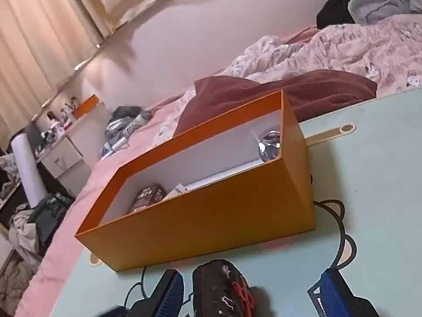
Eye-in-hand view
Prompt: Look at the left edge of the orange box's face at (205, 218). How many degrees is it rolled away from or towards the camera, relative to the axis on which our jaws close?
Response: away from the camera by 7°

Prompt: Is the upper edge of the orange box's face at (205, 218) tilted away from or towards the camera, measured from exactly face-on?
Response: towards the camera

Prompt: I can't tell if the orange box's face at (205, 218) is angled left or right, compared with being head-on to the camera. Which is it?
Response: left

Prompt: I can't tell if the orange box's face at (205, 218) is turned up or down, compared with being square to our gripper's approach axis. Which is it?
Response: down

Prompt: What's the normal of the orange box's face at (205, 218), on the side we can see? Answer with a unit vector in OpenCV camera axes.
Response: (-0.23, 0.54, -0.81)

